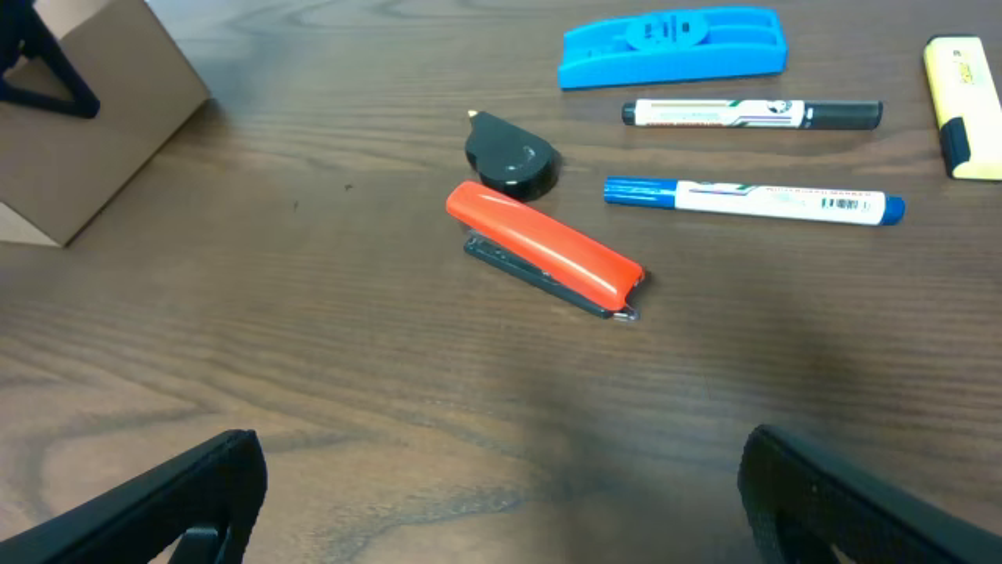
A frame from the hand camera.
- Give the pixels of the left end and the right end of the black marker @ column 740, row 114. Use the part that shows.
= column 622, row 112 and column 881, row 115
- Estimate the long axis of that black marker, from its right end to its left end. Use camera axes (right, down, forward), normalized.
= [-0.94, -0.12, 0.32]
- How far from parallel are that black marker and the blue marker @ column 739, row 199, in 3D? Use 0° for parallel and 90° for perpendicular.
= 2°.
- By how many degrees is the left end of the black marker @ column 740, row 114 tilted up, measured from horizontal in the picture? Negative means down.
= 1
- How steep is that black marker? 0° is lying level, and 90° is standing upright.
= 0°.
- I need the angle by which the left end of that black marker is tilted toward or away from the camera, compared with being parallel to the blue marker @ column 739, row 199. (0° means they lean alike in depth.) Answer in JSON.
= {"direction": "toward", "degrees": 2}
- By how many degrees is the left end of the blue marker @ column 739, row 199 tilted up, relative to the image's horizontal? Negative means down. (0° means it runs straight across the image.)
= 4
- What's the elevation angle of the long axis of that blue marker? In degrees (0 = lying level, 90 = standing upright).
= 1°.
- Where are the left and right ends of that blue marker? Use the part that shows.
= column 604, row 189 and column 904, row 212
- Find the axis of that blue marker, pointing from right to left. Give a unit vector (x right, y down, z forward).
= [-0.93, -0.14, 0.35]
